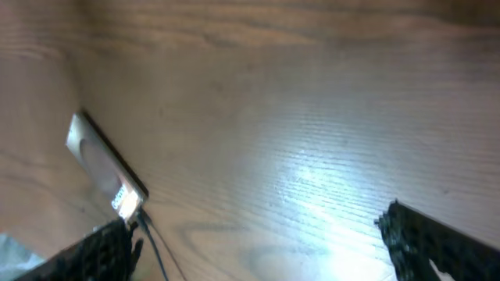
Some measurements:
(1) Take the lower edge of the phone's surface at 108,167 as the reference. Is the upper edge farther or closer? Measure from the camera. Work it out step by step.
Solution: Normal (right, down, forward): [-0.49, 0.27, -0.83]
Result: Closer.
